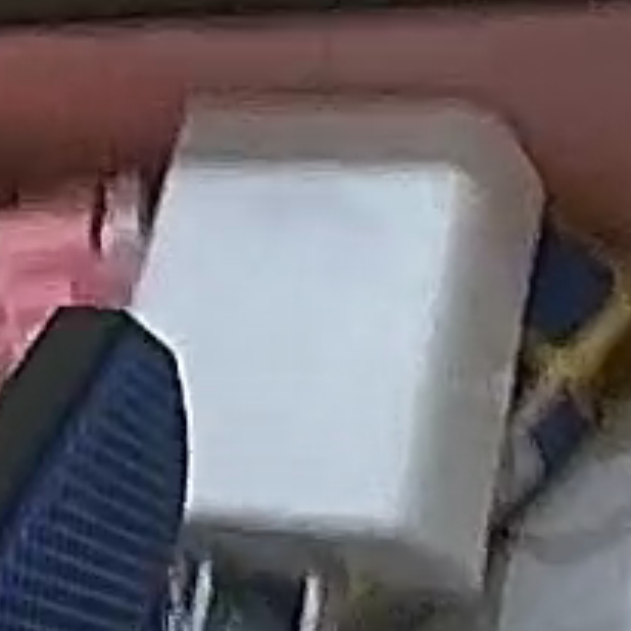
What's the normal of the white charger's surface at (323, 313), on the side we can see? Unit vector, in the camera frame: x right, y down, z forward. x=-0.38, y=-0.42, z=-0.82
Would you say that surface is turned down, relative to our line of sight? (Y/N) N
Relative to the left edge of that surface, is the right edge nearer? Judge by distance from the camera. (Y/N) Y
